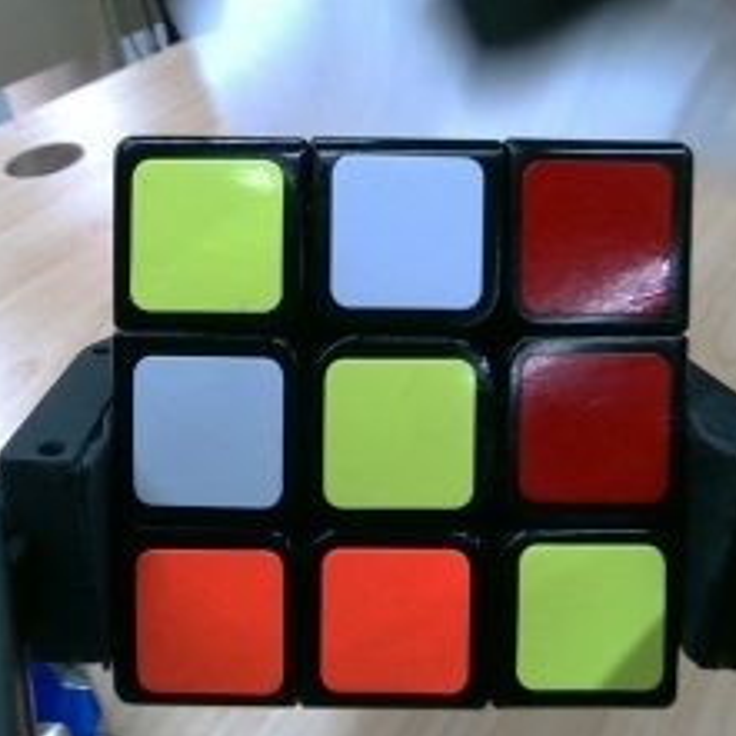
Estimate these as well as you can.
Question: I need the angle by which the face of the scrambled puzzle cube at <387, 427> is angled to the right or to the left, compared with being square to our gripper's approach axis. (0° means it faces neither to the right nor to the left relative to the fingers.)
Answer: To the left by 2°

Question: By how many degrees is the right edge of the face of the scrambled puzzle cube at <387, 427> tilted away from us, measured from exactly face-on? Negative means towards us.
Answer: 5

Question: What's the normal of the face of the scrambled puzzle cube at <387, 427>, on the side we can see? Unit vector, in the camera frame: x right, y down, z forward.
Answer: (0.07, 0.04, -1.00)

